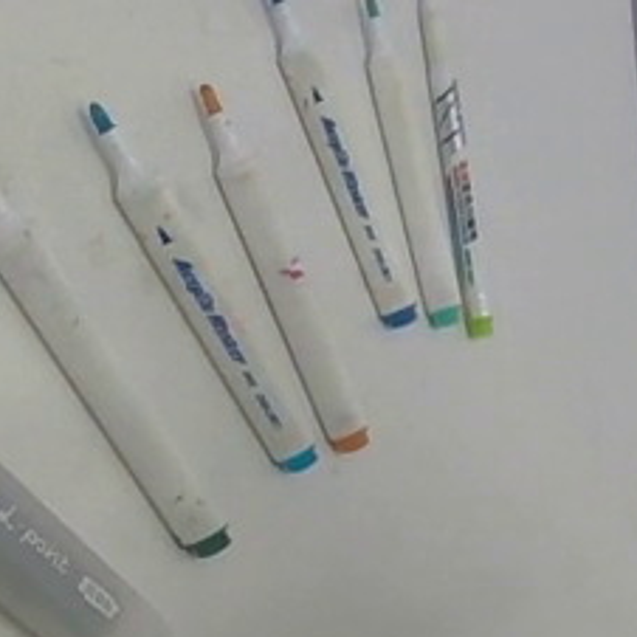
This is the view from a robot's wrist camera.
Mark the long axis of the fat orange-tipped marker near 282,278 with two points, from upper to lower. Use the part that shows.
201,86 and 355,450
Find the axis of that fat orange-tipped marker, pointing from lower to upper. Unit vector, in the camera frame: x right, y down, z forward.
(-0.38, -0.90, -0.24)
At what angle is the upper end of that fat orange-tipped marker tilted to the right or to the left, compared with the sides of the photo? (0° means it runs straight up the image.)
Left by 23 degrees.
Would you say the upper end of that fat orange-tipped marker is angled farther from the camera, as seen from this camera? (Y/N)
N
